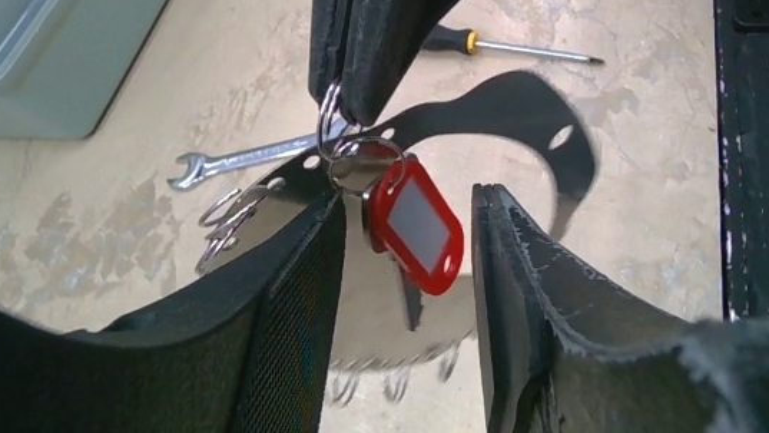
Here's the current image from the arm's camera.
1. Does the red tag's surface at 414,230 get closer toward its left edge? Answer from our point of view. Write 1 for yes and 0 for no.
1
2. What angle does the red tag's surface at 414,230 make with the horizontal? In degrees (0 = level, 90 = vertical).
75 degrees
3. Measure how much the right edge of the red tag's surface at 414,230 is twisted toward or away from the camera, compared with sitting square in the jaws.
50 degrees away
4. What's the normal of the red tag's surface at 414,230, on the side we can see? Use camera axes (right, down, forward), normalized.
x=0.70, y=0.19, z=-0.69
